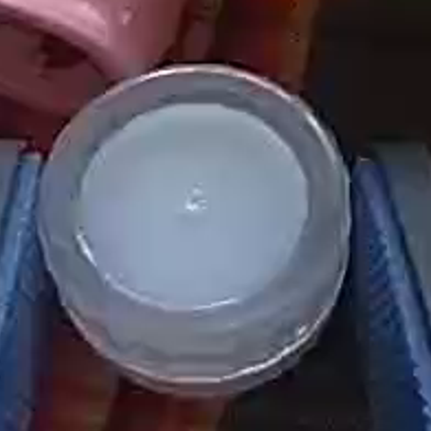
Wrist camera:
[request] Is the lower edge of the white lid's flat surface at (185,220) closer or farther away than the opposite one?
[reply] Closer.
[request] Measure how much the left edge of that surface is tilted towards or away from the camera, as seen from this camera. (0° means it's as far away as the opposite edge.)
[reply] Away by 7°.
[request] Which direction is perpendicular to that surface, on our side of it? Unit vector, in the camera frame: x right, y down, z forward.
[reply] (-0.09, -0.33, -0.94)
